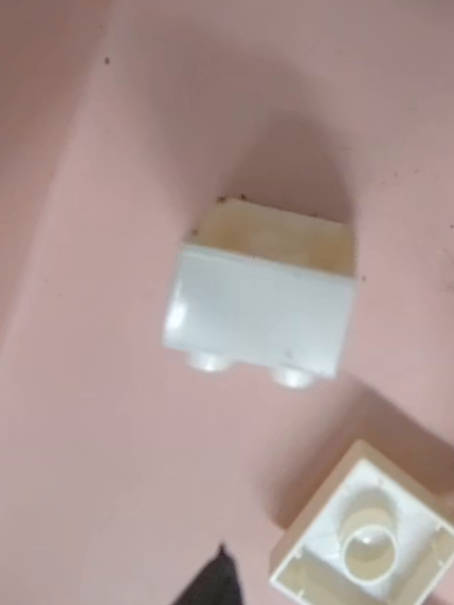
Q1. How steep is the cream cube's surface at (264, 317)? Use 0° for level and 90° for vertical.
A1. 5 degrees

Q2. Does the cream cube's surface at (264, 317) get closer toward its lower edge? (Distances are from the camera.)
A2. no

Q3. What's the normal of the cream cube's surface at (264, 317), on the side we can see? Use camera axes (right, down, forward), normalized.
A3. [-0.11, 0.29, -0.95]

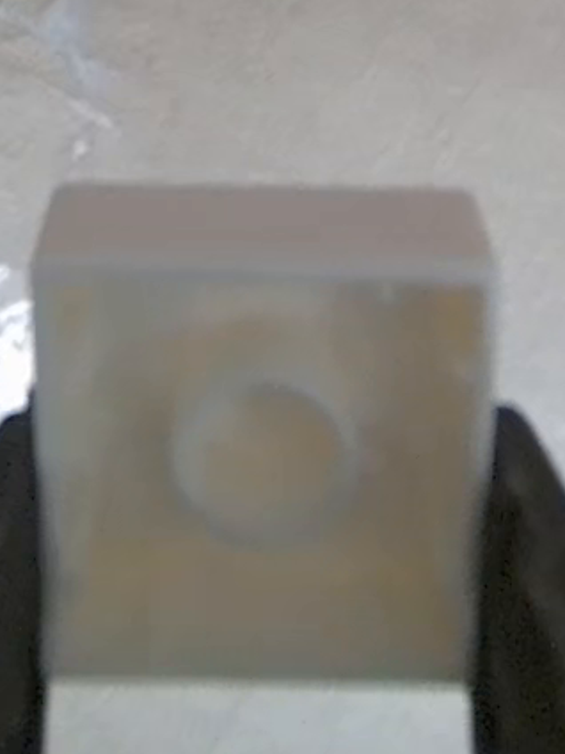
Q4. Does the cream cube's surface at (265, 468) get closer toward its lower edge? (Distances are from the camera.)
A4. no

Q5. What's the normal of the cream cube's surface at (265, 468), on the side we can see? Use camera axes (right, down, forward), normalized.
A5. [0.06, 0.57, -0.82]

